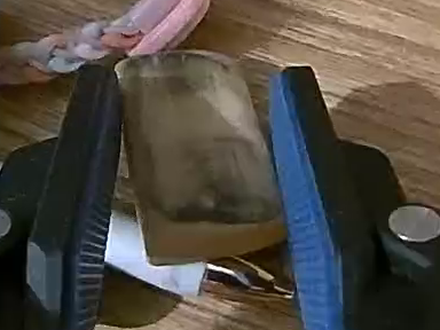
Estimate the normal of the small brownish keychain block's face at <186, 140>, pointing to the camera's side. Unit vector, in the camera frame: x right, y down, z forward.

x=0.03, y=-0.43, z=-0.90

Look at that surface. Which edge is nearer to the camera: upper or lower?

lower

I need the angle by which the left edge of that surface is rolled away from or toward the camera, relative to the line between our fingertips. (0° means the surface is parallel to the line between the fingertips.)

1° away

